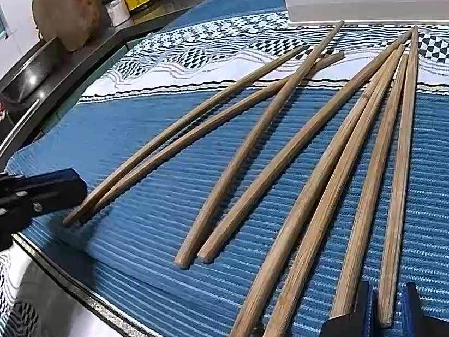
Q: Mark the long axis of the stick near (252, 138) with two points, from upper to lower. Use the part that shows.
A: (342, 21) and (179, 266)
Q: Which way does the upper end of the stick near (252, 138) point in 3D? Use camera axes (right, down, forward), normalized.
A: x=0.48, y=-0.74, z=0.47
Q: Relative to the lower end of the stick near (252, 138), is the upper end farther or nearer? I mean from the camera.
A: Farther.
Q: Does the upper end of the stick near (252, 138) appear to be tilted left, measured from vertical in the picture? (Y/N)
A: N
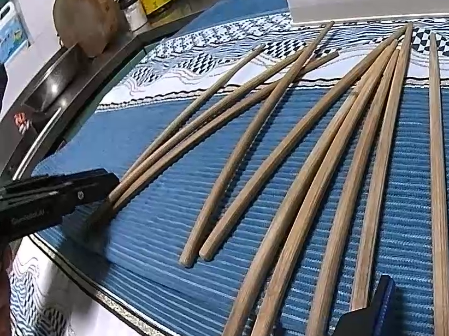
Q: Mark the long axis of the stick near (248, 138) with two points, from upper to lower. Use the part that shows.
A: (333, 22) and (183, 266)
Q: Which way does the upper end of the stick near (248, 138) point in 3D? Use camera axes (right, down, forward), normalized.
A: x=0.46, y=-0.76, z=0.46
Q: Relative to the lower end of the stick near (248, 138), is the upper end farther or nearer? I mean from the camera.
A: Farther.
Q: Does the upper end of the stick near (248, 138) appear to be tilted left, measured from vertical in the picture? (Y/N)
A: N
